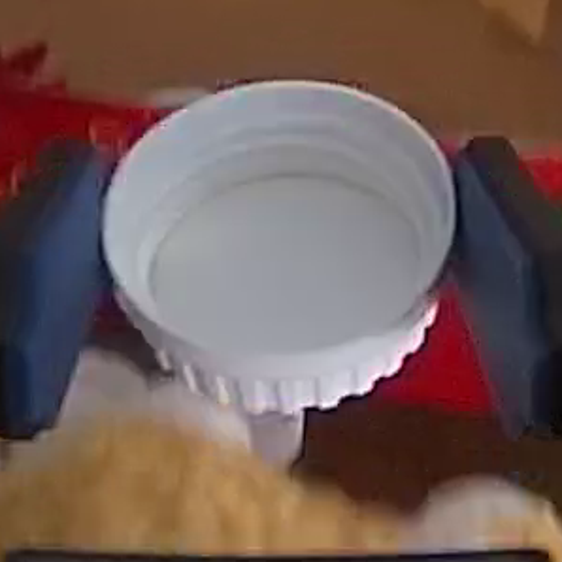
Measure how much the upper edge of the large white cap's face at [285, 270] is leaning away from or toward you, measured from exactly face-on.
Away by 38°.
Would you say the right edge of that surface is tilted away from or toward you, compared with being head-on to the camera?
Toward.
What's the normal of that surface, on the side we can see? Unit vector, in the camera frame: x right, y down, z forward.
[-0.15, -0.60, -0.79]
